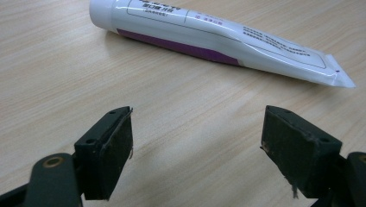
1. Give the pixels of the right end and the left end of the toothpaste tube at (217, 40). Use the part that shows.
(360, 77) and (89, 7)
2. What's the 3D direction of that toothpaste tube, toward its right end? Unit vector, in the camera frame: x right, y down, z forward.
x=0.96, y=0.27, z=-0.07
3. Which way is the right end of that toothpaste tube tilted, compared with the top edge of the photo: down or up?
down
